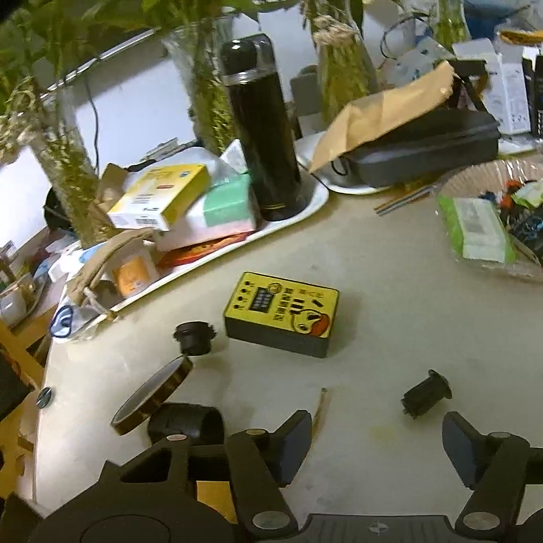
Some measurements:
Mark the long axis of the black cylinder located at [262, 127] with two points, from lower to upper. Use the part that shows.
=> [283, 219] and [245, 36]
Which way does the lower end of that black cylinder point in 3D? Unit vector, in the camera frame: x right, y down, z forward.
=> [0.25, 0.76, 0.60]
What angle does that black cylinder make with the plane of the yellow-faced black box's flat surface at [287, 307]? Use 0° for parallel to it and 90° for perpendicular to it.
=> 75 degrees.
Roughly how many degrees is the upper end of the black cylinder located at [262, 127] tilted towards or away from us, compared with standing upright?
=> Towards us by 1 degree.
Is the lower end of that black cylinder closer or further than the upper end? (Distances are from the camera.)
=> Further.
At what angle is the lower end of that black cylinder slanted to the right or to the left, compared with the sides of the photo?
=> To the right by 12 degrees.
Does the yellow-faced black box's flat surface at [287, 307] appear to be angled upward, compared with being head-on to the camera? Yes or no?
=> Yes.
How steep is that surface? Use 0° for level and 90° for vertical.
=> 18 degrees.
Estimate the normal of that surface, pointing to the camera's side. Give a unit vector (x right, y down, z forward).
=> [-0.02, -0.72, -0.69]
